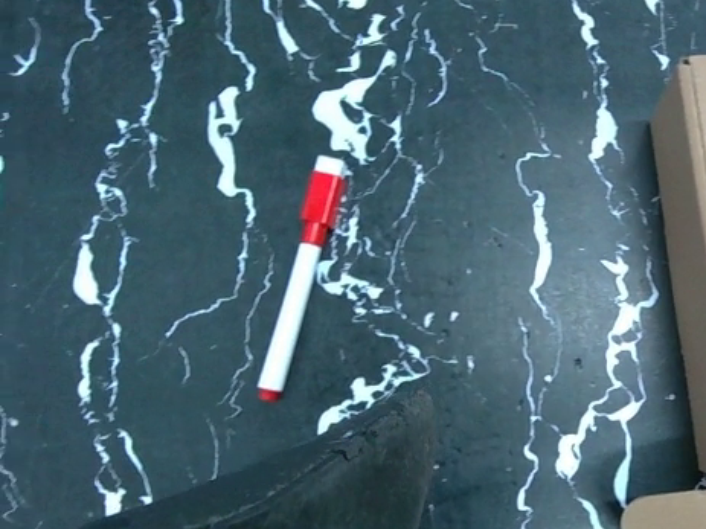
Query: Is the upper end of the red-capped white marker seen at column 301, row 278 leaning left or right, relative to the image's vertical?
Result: right
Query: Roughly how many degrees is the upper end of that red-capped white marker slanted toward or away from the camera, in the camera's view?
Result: 4° away
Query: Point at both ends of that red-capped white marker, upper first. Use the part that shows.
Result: column 335, row 158 and column 267, row 400
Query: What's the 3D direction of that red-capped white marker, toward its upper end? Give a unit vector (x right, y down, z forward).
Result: [0.26, -0.96, 0.10]
